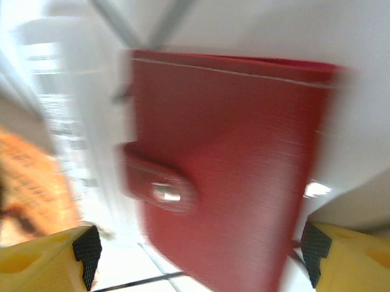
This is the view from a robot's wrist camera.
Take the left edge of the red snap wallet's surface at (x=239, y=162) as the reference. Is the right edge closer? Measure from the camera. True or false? true
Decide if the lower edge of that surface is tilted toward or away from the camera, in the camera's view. away
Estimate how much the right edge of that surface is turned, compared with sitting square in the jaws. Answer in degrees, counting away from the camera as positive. -32
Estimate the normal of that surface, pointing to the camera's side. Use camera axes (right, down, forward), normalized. x=-0.53, y=0.38, z=-0.76
